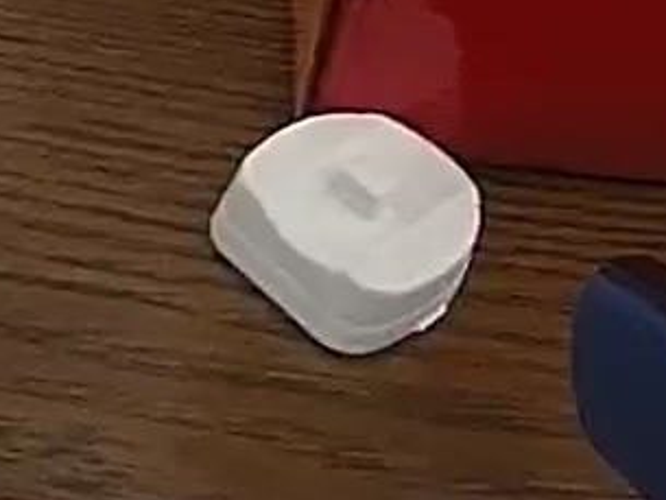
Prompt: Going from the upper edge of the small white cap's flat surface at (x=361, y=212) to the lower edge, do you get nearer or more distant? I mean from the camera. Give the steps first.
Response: Normal (right, down, forward): x=0.19, y=-0.61, z=-0.76
Result: nearer

